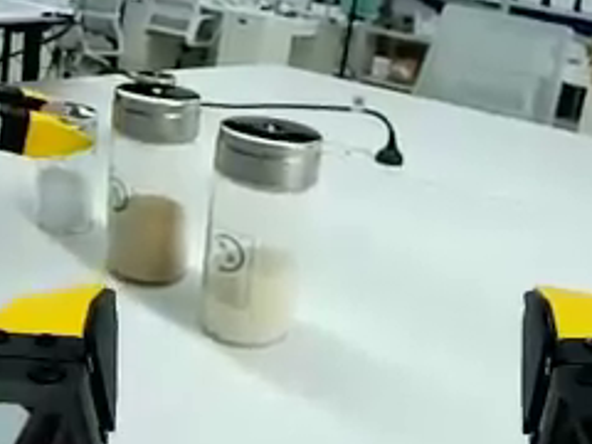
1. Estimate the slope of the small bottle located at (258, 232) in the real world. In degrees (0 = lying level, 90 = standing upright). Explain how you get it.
Ends: upper (274, 119); lower (243, 344)
Axis, lower to upper (right, down, forward): (0.15, -0.91, -0.38)
Up: (0.15, -0.89, -0.42)
Result: 87°
